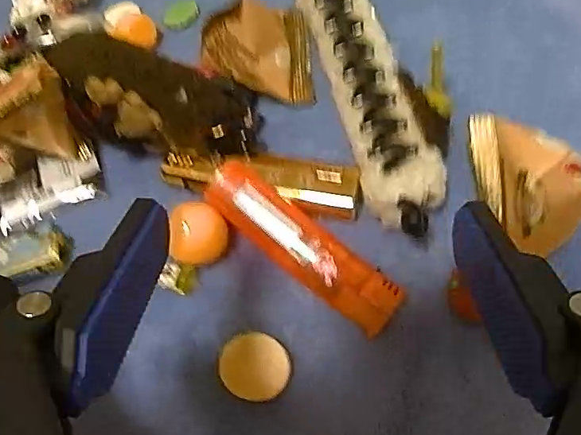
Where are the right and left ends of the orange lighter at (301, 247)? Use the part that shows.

(391, 319) and (214, 171)

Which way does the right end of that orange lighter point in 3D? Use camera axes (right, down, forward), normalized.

[0.75, 0.64, -0.19]

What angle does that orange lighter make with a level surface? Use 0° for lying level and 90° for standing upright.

13 degrees

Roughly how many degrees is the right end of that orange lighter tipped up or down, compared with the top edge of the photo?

down by 40 degrees

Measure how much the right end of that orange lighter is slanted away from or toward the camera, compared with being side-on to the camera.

toward the camera by 8 degrees

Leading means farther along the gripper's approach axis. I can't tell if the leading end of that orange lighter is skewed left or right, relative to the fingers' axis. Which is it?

left

